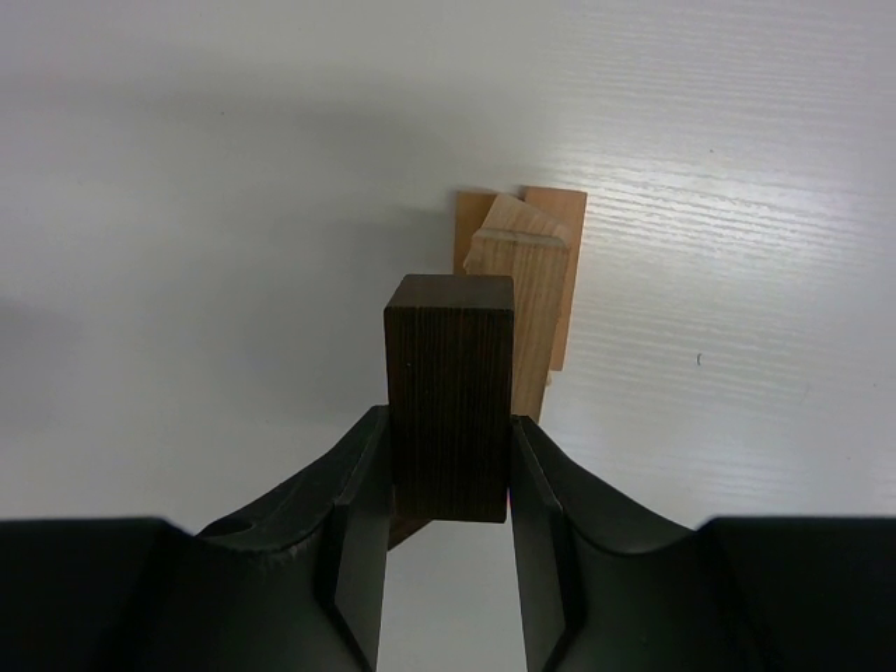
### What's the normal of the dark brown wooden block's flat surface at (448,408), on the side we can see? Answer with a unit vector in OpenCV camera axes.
[-0.10, 0.33, -0.94]

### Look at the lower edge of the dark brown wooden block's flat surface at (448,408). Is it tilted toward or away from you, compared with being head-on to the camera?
Away from me

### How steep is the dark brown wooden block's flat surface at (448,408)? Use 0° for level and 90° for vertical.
4°

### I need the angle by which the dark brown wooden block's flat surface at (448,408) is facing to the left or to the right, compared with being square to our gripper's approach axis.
To the left by 6°

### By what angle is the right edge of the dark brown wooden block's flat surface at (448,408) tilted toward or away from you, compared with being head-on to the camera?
Toward me by 6°

